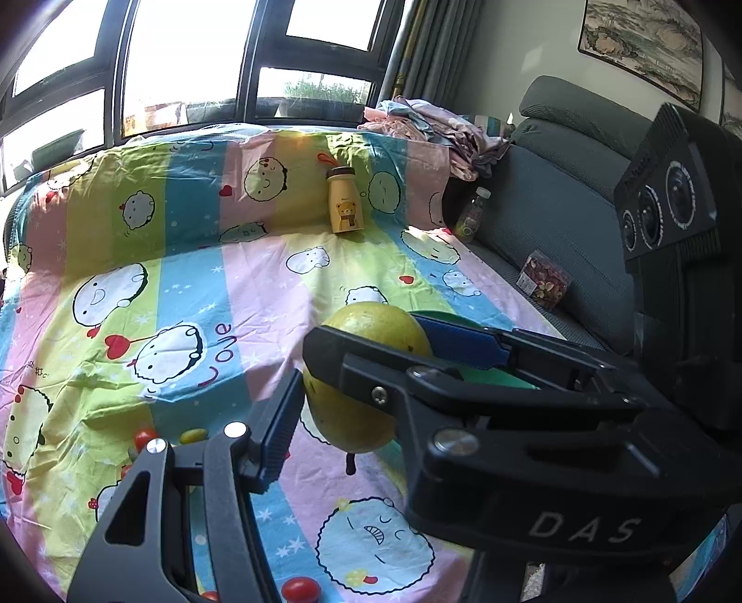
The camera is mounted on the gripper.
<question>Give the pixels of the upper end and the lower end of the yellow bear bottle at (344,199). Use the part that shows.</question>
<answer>(339,166) and (348,232)</answer>
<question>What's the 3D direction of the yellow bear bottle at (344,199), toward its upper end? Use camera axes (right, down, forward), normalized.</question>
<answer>[-0.14, -0.98, -0.12]</answer>
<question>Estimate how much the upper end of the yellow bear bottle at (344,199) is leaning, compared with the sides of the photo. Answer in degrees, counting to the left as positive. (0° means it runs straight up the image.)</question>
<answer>8</answer>
